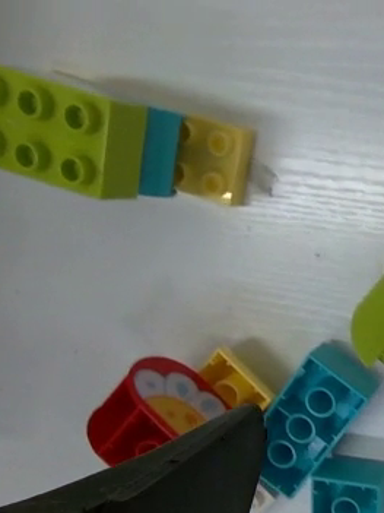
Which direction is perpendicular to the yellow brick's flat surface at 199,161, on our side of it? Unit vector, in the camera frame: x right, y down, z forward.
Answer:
x=-0.33, y=0.17, z=-0.93
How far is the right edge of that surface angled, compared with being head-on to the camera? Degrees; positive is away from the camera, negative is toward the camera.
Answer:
-18
